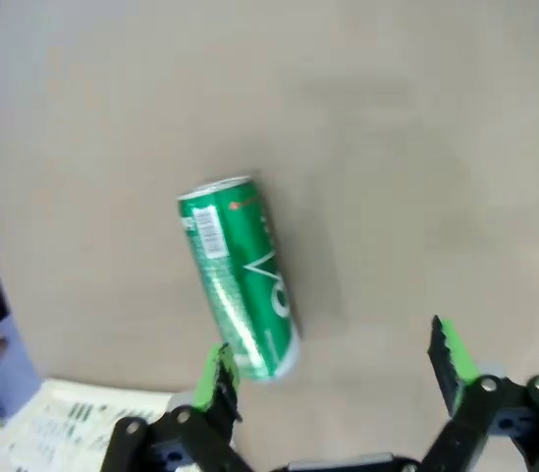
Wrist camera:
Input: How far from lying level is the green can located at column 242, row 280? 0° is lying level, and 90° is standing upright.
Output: 2°
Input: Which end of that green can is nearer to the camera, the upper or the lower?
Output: upper
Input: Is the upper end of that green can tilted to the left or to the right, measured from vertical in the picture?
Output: left
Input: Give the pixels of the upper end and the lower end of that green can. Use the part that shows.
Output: column 212, row 182 and column 277, row 378
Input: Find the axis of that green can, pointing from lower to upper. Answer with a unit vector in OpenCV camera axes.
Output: (-0.27, -0.94, -0.23)
